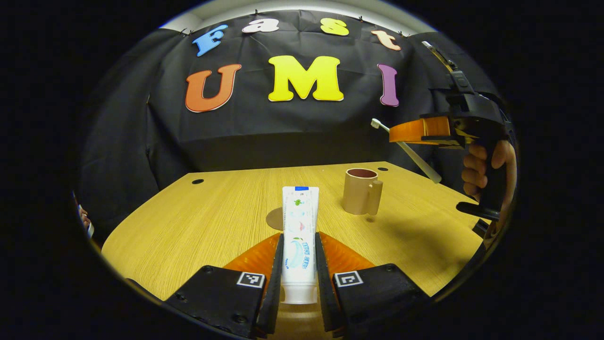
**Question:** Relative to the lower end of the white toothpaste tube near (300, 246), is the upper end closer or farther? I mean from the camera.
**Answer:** farther

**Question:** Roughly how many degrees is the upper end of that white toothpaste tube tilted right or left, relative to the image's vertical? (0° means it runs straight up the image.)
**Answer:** 2° right

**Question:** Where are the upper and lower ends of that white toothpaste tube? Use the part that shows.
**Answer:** (301, 186) and (297, 304)

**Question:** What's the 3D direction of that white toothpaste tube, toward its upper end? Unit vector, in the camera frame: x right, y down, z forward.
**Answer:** x=0.02, y=-0.72, z=0.69

